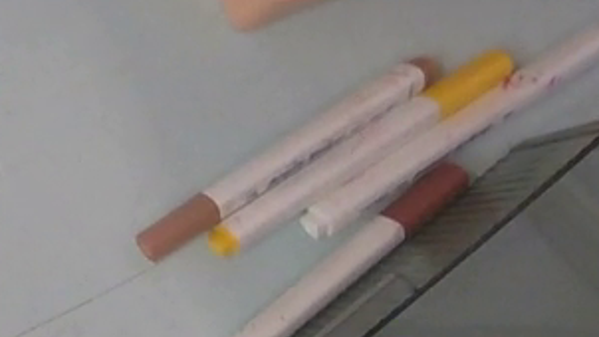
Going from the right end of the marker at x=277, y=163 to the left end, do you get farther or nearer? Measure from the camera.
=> nearer
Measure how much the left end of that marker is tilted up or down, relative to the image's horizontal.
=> 33° down
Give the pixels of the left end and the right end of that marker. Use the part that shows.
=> x=142, y=251 and x=434, y=60
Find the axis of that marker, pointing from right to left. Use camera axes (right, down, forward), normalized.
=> (-0.75, 0.54, -0.38)
